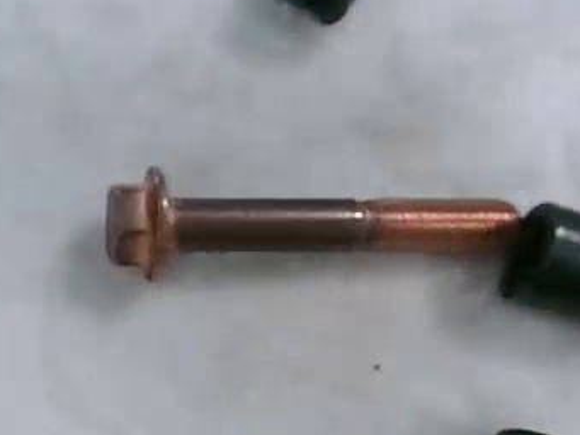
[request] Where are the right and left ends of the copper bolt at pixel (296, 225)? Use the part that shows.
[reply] (519, 224) and (106, 227)
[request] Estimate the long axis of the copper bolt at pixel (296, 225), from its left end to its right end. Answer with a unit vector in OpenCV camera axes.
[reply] (0.96, 0.02, 0.29)
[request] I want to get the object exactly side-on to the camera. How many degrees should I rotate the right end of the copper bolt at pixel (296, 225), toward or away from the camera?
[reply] Turn it 19° toward the camera.
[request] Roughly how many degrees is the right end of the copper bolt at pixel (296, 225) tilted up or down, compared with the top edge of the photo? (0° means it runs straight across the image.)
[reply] 0°.
